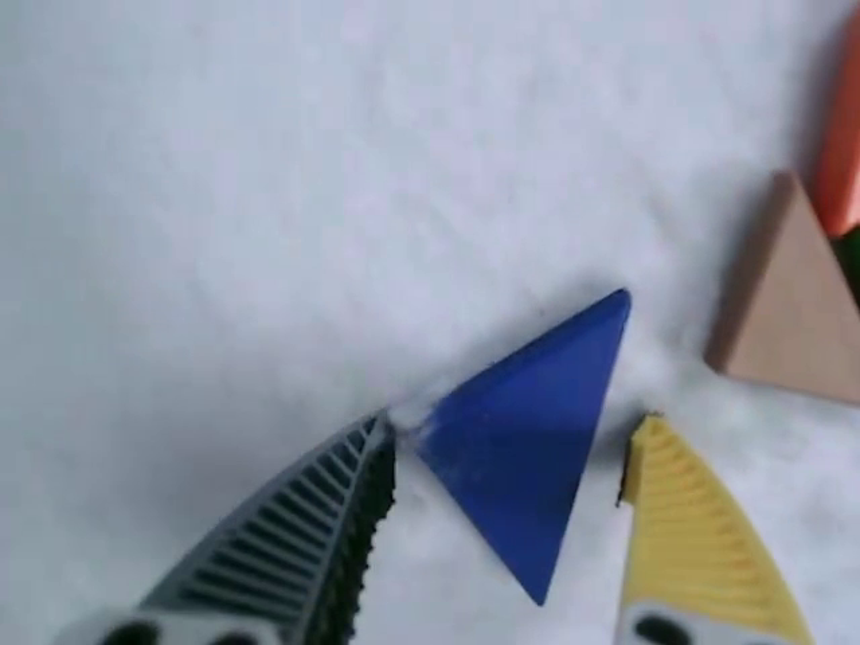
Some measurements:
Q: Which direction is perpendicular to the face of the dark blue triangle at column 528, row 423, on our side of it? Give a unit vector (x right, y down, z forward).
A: (-0.13, 0.27, -0.95)
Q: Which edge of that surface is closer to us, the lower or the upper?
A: upper
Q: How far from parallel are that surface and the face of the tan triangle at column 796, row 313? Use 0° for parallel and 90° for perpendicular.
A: 10°
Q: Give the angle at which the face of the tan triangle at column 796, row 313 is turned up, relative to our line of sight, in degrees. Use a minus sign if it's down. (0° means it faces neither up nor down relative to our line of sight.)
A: -25
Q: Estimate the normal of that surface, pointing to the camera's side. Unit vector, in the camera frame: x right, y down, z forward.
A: (-0.02, 0.38, -0.92)
